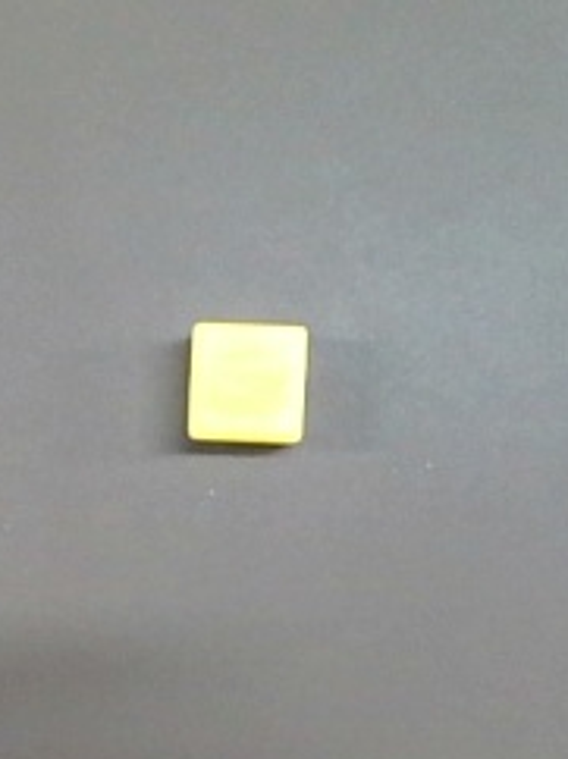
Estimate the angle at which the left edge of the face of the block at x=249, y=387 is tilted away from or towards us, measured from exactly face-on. towards us by 2 degrees
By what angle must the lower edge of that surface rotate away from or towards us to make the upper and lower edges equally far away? turn it away from us by 4 degrees
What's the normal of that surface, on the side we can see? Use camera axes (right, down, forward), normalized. [0.07, -0.08, -0.99]
